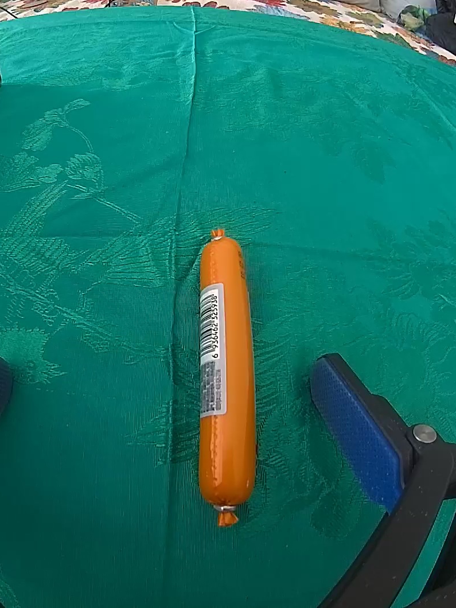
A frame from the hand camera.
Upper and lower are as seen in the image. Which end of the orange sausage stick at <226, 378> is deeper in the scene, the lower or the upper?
Upper.
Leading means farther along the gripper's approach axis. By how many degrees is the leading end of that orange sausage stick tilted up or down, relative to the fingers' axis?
40° up.
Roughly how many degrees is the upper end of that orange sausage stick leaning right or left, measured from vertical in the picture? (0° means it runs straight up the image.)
1° left.
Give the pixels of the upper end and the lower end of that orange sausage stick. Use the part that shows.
<219, 229> and <225, 526>
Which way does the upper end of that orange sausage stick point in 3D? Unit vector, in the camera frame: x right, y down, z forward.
x=-0.05, y=-0.89, z=0.45
